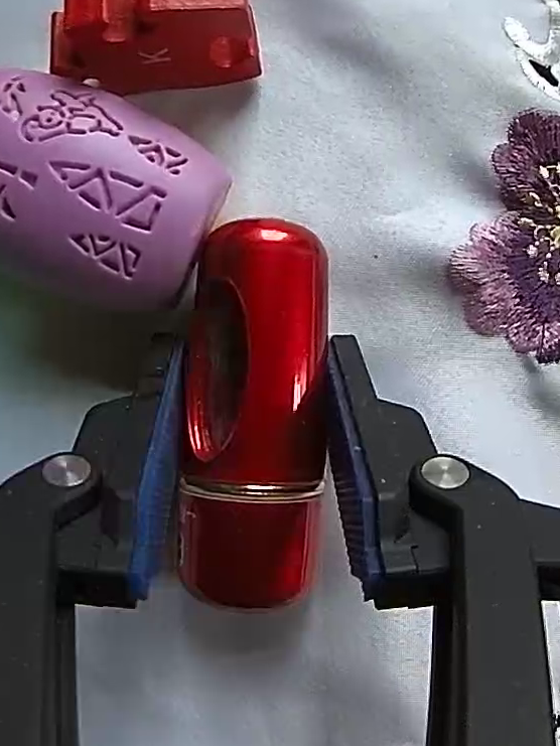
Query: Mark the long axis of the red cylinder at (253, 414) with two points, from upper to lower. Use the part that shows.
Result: (266, 218) and (239, 608)
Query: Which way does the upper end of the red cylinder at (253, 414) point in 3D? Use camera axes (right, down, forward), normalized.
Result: (0.06, -1.00, 0.04)
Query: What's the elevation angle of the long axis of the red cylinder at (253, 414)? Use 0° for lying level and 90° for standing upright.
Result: 1 degree
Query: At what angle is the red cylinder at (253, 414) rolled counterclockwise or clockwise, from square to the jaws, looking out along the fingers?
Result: Clockwise by 5 degrees
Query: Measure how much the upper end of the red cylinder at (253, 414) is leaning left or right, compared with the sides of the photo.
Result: Right by 4 degrees
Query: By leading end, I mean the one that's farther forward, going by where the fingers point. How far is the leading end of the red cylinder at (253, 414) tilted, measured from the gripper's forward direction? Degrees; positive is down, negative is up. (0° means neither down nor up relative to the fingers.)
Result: -56
